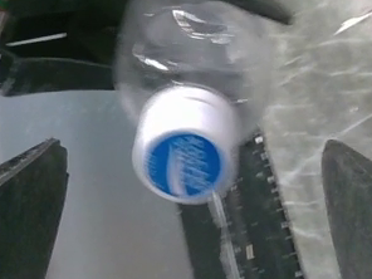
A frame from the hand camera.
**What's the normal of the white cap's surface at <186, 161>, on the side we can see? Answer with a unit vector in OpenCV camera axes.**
(-0.11, 0.48, -0.87)

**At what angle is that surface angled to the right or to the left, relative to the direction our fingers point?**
3° to the left

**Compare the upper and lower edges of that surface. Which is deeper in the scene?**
the lower edge

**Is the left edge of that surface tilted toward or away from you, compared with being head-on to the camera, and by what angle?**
7° away from me

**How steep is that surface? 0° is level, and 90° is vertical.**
49°

